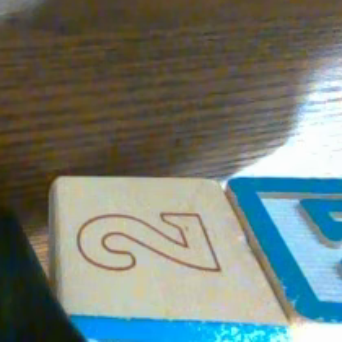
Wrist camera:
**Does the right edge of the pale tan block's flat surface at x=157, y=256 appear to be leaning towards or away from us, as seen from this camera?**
Away.

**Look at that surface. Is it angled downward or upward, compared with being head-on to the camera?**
Up.

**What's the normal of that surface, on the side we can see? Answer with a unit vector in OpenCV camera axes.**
(0.14, -0.77, -0.62)

